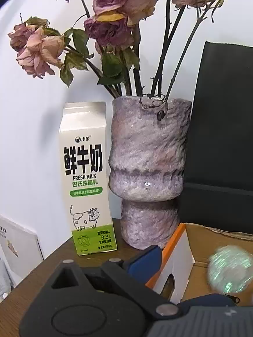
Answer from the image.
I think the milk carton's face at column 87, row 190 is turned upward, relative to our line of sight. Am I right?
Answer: no
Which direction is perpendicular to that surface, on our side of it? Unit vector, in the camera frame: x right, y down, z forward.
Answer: x=0.13, y=0.21, z=-0.97
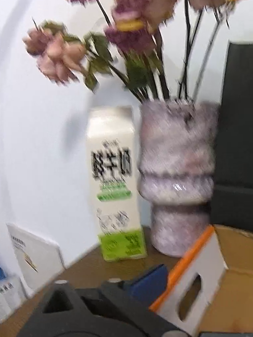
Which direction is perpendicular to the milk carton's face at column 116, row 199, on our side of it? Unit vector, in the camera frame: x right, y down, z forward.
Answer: x=0.00, y=0.17, z=-0.98
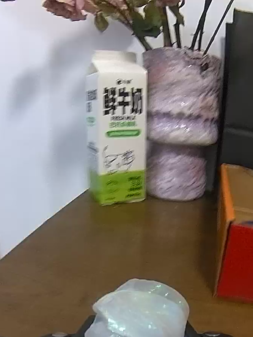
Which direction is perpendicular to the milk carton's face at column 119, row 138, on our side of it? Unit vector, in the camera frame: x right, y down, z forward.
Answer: x=0.35, y=0.21, z=-0.91
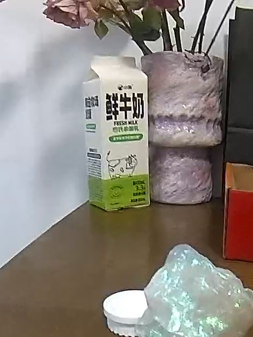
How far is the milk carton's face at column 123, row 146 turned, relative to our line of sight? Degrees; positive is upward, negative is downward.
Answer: -3
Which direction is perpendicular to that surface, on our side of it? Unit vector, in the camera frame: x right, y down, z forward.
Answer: x=0.40, y=0.10, z=-0.91
